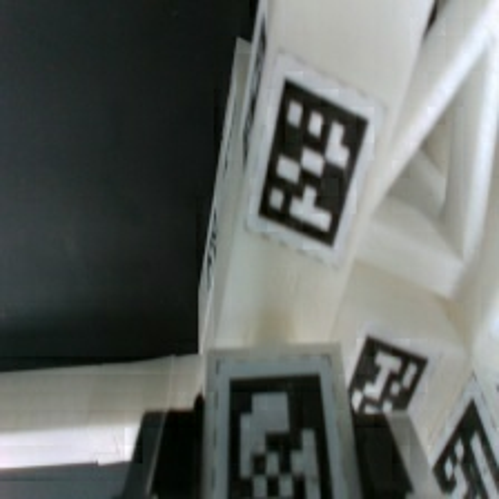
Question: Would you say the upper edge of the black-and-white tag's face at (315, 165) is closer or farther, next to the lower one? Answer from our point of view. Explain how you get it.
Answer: Normal (right, down, forward): (-0.02, 0.59, -0.80)
Result: Closer

